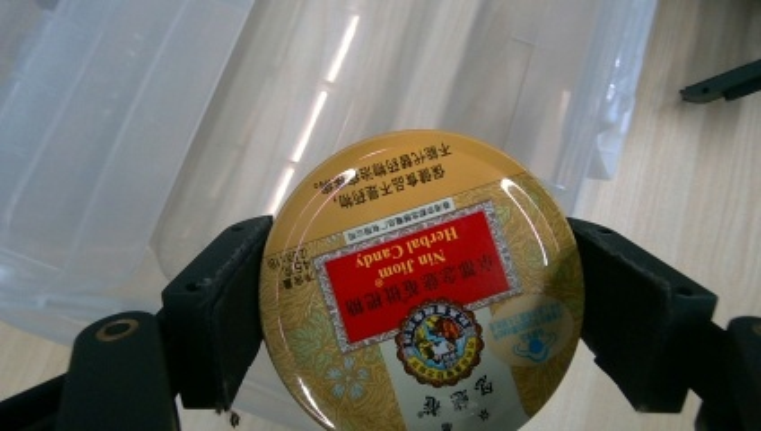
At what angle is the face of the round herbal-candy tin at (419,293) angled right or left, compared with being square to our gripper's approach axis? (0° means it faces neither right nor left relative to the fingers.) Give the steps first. Normal (right, down, forward): x=0.03, y=-0.06, z=-1.00
Fingers: x=0.00, y=-0.30, z=0.95
Result: 2 deg right
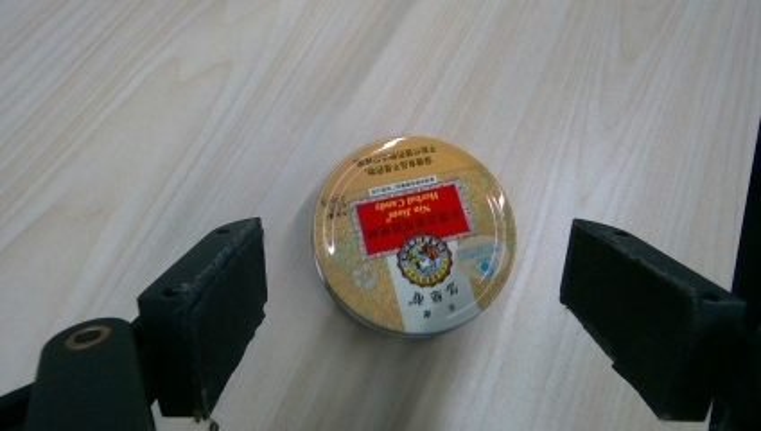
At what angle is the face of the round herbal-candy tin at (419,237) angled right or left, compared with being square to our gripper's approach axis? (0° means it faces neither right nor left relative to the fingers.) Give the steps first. Normal (right, down, forward): x=0.07, y=-0.32, z=-0.94
Fingers: x=0.00, y=-0.30, z=0.95
Result: 5 deg right
